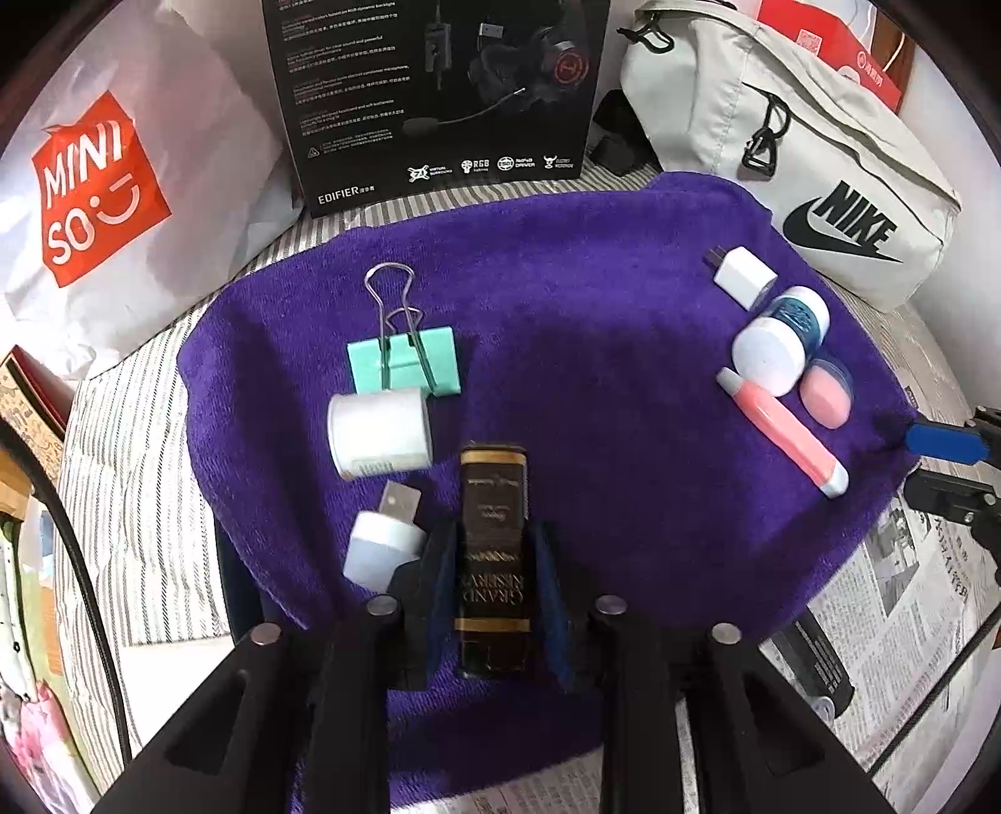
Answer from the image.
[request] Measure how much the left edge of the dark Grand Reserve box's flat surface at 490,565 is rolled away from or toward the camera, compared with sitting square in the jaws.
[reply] 1° toward the camera
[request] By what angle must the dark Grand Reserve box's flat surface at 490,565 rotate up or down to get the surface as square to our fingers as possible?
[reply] turn it 41° down
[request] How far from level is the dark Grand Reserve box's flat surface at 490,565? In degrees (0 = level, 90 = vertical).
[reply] 1°
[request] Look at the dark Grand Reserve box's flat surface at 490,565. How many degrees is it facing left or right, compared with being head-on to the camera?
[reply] 2° right
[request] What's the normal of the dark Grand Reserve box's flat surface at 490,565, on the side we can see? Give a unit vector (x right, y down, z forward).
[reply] x=0.05, y=-0.50, z=-0.86
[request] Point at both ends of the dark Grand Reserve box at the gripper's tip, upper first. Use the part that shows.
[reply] 489,443 and 498,678
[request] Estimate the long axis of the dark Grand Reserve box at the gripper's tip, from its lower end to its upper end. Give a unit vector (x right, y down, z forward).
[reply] x=-0.04, y=-0.86, z=0.50
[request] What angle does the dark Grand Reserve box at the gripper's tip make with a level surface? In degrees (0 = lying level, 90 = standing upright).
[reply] 0°
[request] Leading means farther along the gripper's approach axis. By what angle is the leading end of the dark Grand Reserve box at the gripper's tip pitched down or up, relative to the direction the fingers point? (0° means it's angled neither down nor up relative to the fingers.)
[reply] 49° up
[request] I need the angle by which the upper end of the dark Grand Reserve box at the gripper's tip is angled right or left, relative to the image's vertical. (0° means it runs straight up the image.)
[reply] 2° left
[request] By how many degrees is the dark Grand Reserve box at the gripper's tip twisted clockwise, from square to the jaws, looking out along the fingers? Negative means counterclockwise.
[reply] -3
